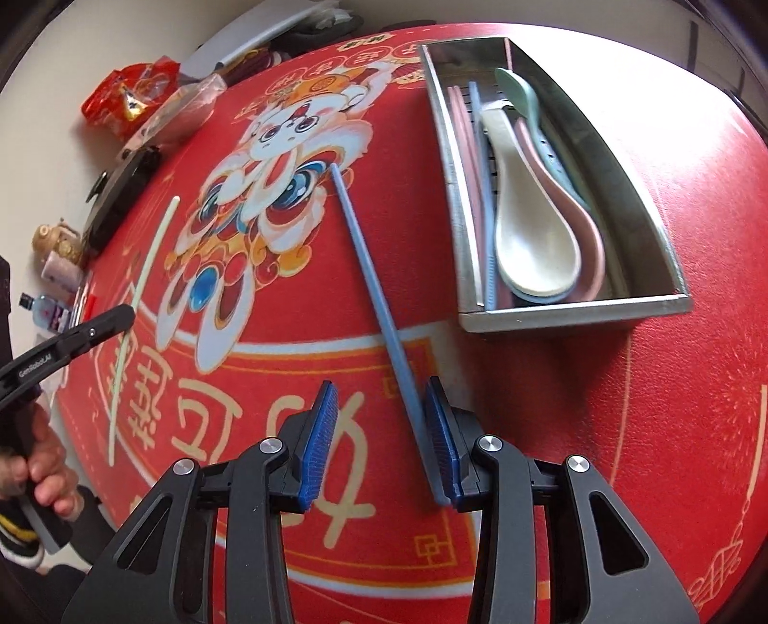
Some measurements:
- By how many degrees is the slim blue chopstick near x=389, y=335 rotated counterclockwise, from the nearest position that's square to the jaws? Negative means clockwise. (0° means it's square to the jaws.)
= 21
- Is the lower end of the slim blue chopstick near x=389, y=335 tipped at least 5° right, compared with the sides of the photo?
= yes
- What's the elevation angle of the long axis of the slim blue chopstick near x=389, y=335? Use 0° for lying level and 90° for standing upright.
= 0°
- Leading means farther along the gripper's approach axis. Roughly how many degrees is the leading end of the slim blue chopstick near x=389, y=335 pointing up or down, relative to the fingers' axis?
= 49° up
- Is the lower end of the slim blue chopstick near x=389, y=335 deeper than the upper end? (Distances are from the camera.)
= no
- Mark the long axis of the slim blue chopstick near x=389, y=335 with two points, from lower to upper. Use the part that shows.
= x=444, y=505 and x=332, y=163
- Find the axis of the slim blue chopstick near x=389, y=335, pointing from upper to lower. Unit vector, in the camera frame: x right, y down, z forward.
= x=0.28, y=0.86, z=-0.43
